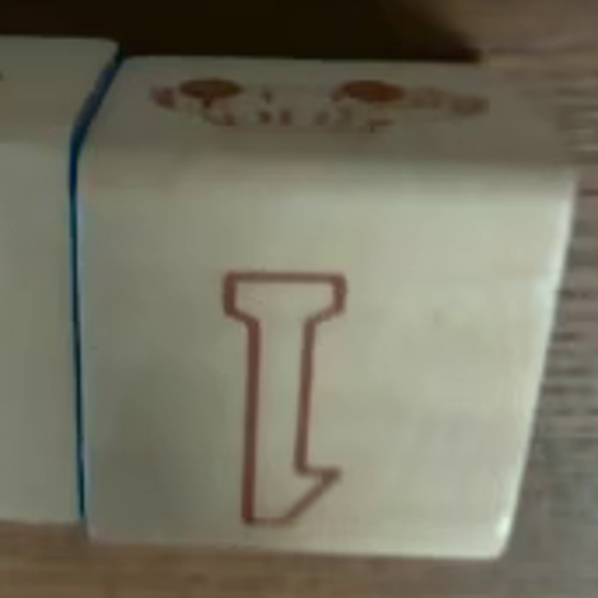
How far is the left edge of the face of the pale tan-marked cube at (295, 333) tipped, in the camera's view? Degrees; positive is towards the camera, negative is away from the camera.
3
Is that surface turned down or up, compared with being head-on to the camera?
Down.
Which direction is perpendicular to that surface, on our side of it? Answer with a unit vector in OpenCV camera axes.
[0.05, 0.36, -0.93]
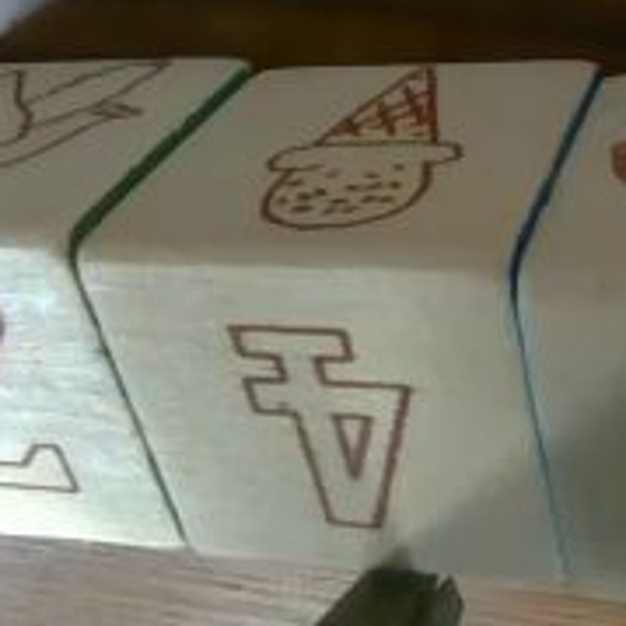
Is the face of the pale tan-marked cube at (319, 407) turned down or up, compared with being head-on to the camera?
Down.
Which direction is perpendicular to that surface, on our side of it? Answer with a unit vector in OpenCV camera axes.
[-0.39, 0.58, -0.72]
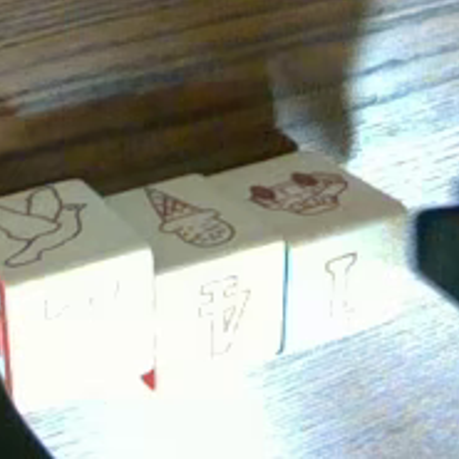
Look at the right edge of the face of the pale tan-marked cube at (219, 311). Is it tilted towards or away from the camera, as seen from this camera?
Away.
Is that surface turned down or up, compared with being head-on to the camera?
Down.
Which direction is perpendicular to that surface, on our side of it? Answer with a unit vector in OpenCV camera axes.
[0.59, 0.43, -0.69]
